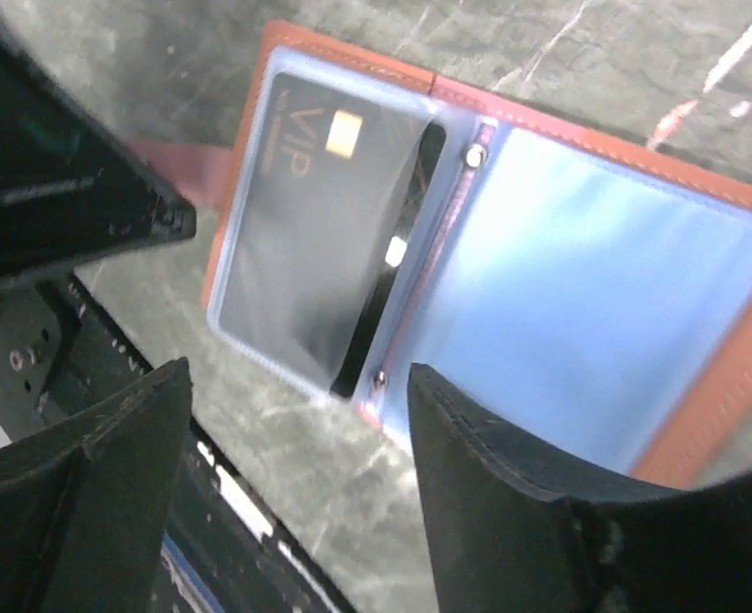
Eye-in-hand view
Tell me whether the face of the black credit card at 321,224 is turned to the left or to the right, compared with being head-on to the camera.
left

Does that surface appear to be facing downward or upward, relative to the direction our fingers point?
up

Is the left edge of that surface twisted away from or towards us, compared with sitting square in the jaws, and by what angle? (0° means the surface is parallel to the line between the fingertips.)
31° away

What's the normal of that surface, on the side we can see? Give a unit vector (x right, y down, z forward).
x=-0.42, y=0.22, z=-0.88

